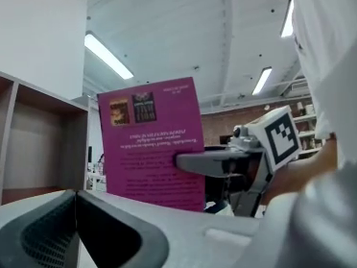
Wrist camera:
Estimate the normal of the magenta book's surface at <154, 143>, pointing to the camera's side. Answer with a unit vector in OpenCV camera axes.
x=0.15, y=-0.01, z=-0.99
